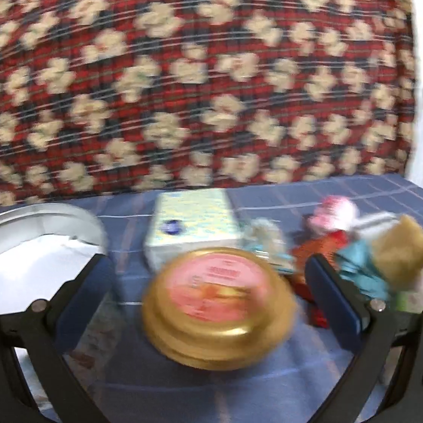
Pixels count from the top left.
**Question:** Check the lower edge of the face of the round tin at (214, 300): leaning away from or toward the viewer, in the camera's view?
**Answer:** Toward.

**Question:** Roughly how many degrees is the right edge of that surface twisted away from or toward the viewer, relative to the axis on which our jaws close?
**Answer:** Toward by 1 deg.

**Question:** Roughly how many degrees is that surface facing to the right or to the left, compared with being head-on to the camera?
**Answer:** Right by 1 deg.

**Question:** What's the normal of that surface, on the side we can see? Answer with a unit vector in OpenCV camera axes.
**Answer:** x=0.00, y=-0.89, z=-0.46

